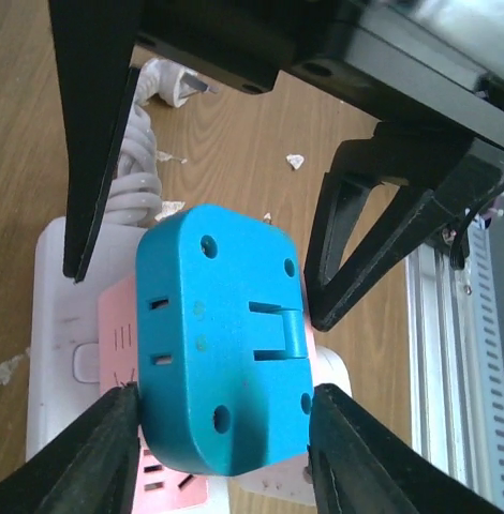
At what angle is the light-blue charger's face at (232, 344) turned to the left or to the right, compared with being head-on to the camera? 49° right
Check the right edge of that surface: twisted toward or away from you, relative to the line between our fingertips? away
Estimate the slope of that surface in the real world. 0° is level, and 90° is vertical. 17°
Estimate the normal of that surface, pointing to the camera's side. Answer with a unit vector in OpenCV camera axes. [0.78, -0.22, -0.58]
